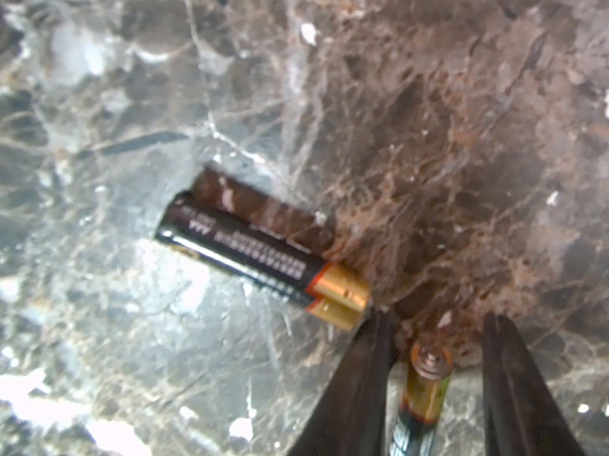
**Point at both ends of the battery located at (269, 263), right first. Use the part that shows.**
(364, 311) and (165, 209)

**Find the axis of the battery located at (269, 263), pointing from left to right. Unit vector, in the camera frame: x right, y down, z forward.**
x=0.88, y=0.47, z=0.06

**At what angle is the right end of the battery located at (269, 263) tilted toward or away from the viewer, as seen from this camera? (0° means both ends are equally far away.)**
Away from the viewer by 1 degree

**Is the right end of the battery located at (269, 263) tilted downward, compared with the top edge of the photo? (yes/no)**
Yes

